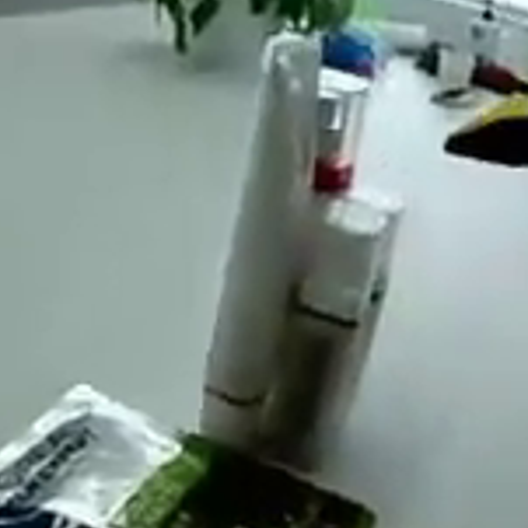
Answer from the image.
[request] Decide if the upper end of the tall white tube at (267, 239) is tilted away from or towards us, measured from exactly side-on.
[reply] towards
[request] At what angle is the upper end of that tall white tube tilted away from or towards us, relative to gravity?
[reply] 0°
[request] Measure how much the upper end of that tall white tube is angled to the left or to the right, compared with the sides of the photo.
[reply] right by 11°
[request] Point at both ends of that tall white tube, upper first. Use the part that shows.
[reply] (301, 36) and (222, 441)
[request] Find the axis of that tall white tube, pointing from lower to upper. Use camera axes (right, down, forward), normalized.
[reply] [0.19, -0.88, -0.43]
